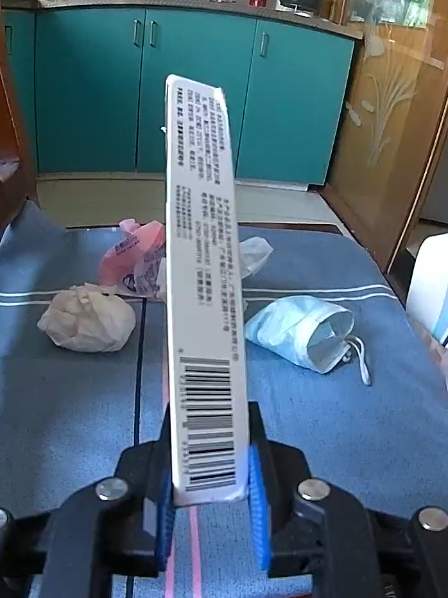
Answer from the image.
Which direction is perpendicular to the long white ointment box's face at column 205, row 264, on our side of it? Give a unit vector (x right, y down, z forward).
(0.51, -0.31, -0.80)
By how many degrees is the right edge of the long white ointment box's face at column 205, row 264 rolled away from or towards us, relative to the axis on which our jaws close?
away by 28 degrees
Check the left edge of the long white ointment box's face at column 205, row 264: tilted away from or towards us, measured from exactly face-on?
towards
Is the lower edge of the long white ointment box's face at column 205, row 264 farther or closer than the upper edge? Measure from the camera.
closer
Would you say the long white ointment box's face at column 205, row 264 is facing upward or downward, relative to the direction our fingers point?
up
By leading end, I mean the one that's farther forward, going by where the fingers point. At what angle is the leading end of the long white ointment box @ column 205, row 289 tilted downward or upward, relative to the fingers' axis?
up by 58 degrees
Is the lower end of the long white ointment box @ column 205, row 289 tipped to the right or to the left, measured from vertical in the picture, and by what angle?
right by 3 degrees
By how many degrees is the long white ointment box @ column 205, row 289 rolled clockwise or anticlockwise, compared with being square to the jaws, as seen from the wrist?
anticlockwise by 3 degrees
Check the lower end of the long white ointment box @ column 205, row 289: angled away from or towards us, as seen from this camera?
towards
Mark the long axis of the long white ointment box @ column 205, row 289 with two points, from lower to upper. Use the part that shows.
column 215, row 505 and column 195, row 74
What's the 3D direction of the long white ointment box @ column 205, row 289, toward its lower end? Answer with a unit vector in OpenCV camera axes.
(0.06, 0.94, -0.32)
